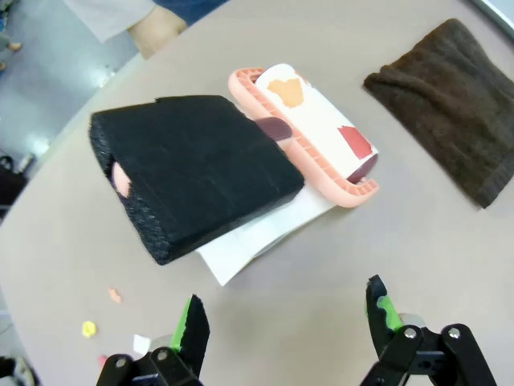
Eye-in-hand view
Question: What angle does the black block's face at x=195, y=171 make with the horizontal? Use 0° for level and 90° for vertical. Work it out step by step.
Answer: Normal (right, down, forward): (0.45, -0.54, -0.71)
Up: (-0.17, -0.19, -0.97)
Result: 45°.

